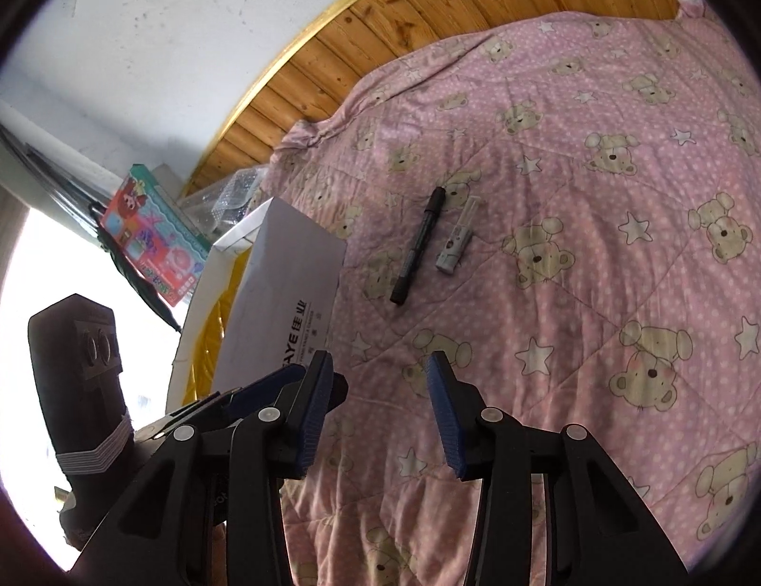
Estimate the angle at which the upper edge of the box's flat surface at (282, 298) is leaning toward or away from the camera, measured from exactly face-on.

Away by 8 degrees.

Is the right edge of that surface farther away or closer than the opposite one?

Farther away.

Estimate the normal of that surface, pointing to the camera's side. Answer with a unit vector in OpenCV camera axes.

(0.77, -0.14, -0.62)

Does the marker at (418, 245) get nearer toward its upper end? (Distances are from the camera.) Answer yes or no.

No.

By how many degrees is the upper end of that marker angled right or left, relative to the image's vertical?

Right by 22 degrees.

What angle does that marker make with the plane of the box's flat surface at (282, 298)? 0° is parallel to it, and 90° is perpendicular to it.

18 degrees.

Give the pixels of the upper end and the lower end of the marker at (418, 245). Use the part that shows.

(442, 187) and (394, 303)

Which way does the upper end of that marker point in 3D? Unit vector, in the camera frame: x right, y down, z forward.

(0.39, -0.90, 0.19)

